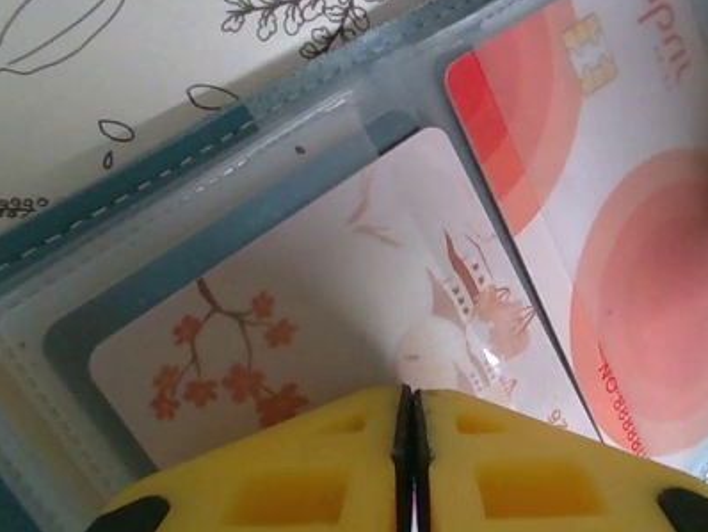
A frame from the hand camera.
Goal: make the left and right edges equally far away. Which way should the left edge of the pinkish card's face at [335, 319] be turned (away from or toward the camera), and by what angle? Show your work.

Normal (right, down, forward): x=0.34, y=0.17, z=-0.93
Result: turn it 19 degrees away from the camera

